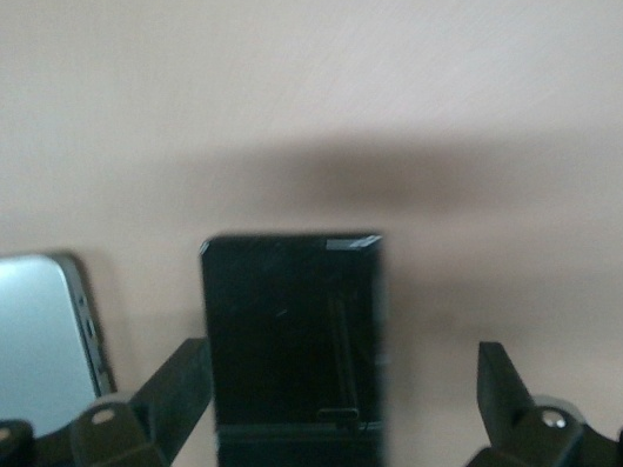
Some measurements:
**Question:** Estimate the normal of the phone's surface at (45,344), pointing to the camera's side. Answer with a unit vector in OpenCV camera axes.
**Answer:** x=-0.19, y=0.26, z=-0.95

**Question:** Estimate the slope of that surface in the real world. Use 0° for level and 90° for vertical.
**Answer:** 2 deg

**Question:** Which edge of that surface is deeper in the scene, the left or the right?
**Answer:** left

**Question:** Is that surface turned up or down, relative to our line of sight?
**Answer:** down

